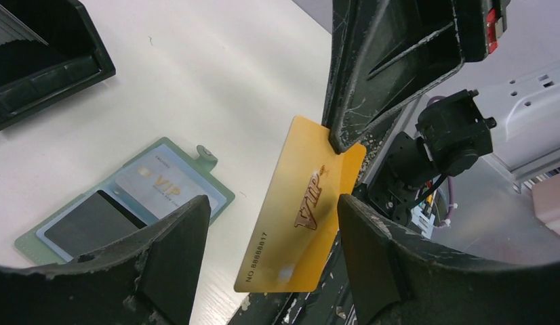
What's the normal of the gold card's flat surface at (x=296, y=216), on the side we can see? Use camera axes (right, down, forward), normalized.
(0.54, 0.20, -0.82)
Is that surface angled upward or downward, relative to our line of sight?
Down.
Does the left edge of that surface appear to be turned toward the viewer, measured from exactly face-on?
Yep.
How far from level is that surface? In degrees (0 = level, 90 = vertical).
42 deg.
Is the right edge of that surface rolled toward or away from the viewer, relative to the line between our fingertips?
Away.
